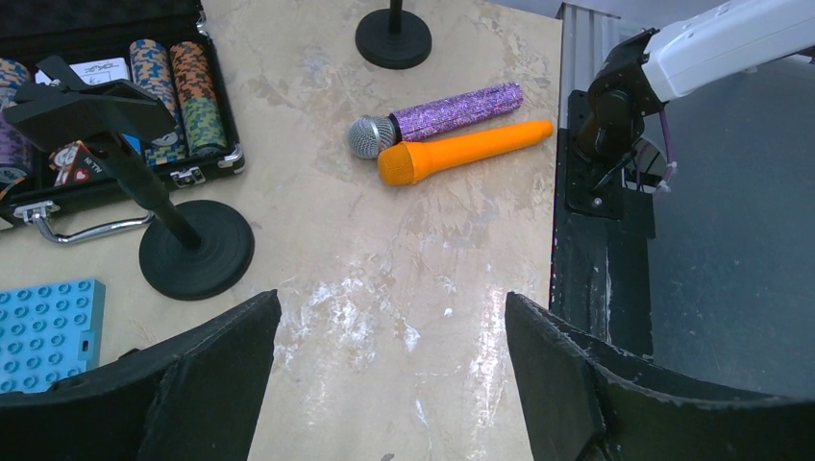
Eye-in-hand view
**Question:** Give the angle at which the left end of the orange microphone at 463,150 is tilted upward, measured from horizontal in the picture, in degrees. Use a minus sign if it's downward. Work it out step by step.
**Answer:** Ends: left 379,172; right 553,127
Result: -15

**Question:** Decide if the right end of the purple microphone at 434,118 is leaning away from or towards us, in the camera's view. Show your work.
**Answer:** Ends: right 522,94; left 349,142
Axis, left to right (right, down, forward): x=0.88, y=-0.33, z=0.34
Result: Away.

